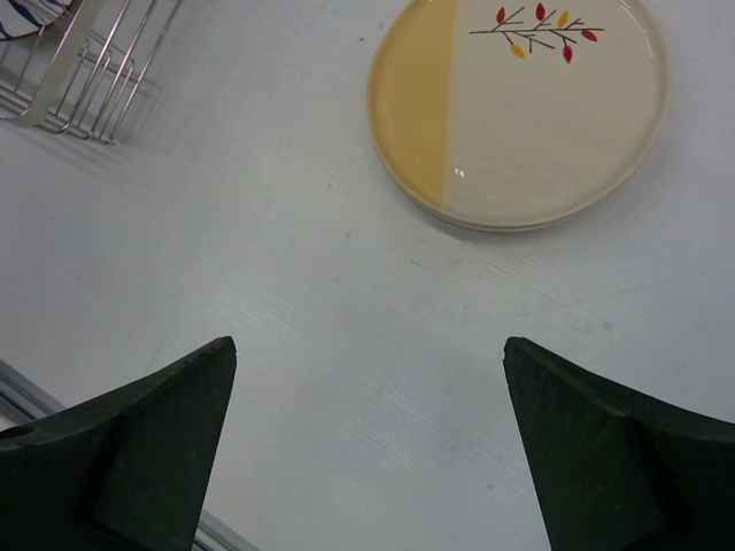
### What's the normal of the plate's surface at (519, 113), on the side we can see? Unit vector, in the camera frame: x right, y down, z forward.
(-0.24, -0.12, -0.96)

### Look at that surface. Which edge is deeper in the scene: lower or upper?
Upper

